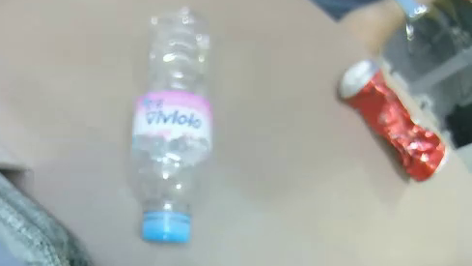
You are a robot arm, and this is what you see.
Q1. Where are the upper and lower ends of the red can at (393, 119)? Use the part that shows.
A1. (347, 70) and (435, 173)

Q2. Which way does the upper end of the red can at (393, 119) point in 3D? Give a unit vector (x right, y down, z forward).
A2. [-0.75, -0.66, -0.02]

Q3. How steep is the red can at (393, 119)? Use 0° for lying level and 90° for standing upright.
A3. 0°

